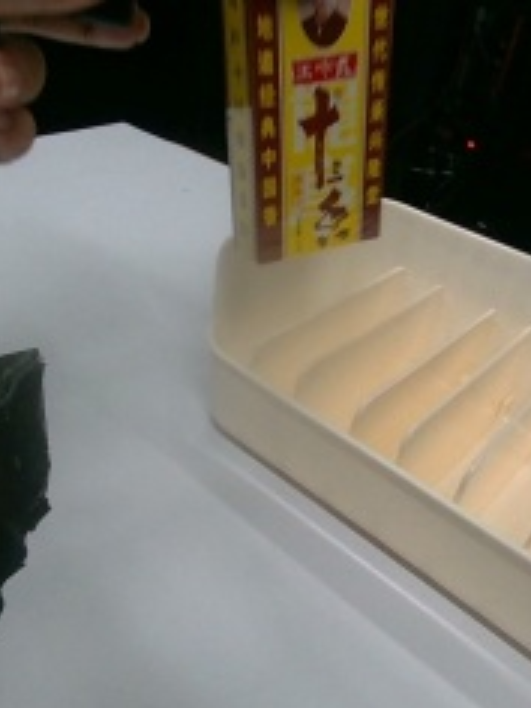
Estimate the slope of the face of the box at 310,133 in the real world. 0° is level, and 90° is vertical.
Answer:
84°
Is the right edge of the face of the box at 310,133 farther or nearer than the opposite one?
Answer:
farther
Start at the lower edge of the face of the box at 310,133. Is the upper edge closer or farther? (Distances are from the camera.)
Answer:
closer
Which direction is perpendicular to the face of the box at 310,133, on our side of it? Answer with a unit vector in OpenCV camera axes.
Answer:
[0.49, 0.46, -0.74]
